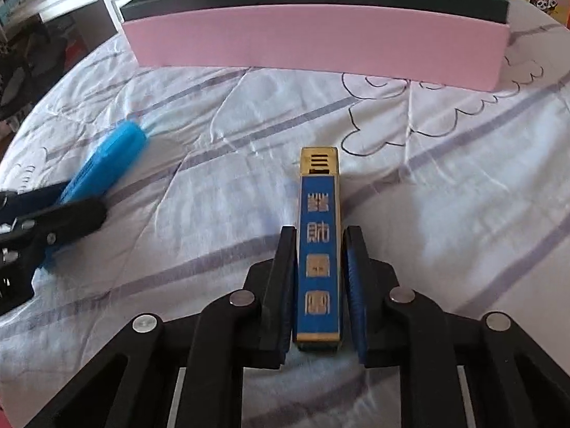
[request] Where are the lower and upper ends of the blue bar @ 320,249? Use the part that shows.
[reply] 320,350 and 320,146
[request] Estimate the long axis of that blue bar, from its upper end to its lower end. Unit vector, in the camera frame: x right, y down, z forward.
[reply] (-0.07, 0.80, -0.59)
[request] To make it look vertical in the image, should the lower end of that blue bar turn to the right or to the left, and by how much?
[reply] 0 degrees
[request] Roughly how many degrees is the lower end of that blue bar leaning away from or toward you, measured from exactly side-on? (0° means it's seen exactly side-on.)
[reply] Toward by 34 degrees
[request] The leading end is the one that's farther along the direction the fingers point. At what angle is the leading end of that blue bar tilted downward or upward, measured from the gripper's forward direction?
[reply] Up by 28 degrees
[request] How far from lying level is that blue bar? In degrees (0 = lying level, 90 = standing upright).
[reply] 5 degrees
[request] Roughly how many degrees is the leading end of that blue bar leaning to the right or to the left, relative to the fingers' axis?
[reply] 0 degrees
